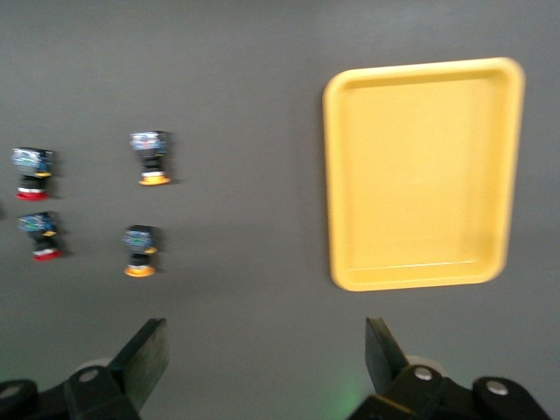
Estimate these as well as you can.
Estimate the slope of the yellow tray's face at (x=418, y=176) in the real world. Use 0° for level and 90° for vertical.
0°
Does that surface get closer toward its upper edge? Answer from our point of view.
yes
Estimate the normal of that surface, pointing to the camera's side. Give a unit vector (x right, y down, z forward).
(-0.02, 0.28, -0.96)
